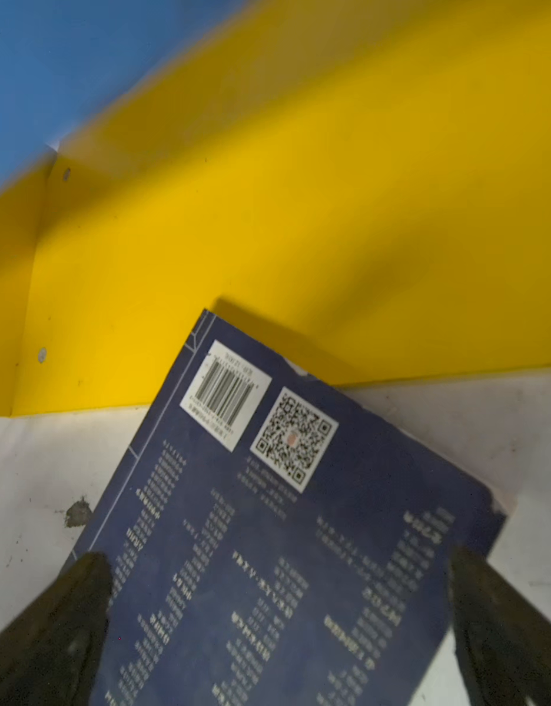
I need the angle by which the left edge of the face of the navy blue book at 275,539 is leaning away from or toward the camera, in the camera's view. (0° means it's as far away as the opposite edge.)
27° away from the camera.
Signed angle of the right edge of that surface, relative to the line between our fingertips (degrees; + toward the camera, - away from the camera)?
28
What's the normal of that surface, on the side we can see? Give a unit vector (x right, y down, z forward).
x=-0.45, y=-0.24, z=-0.86
